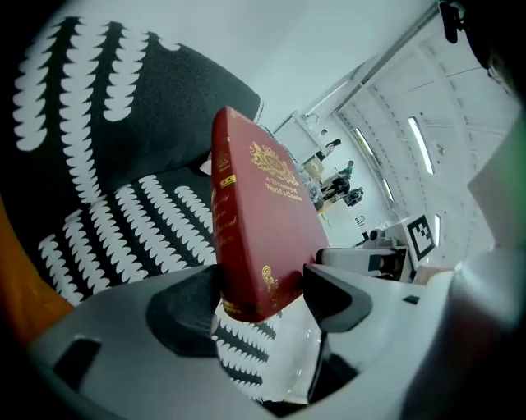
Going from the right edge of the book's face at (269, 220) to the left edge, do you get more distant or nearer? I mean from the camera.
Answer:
Nearer
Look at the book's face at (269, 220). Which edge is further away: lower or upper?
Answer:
The upper edge
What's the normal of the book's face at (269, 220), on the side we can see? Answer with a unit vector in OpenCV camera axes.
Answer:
x=0.70, y=-0.37, z=-0.62
